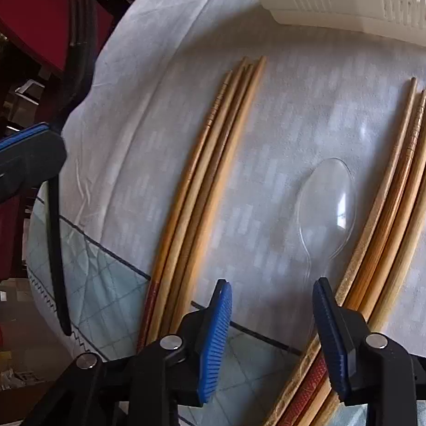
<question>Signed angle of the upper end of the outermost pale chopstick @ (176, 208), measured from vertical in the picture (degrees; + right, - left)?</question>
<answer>18</answer>
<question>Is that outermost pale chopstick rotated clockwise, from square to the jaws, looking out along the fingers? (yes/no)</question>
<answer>yes</answer>
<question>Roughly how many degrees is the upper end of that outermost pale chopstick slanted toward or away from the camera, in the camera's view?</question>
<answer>4° toward</answer>
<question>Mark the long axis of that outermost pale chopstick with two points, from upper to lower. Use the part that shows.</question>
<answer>(230, 71) and (138, 351)</answer>
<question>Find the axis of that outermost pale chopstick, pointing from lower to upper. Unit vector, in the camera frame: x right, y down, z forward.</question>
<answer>x=0.32, y=-0.95, z=-0.02</answer>
